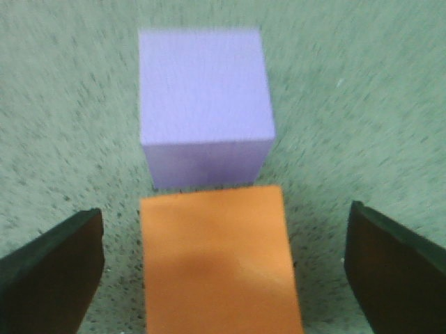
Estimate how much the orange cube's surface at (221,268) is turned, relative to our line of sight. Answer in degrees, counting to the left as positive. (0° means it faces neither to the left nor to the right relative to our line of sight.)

-3

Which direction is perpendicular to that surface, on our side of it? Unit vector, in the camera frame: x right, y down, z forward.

[0.05, -0.38, -0.92]

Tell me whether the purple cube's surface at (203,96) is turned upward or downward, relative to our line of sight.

up

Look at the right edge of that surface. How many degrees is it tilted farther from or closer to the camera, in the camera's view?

0°

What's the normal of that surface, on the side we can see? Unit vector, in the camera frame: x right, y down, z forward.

[0.05, -0.34, -0.94]

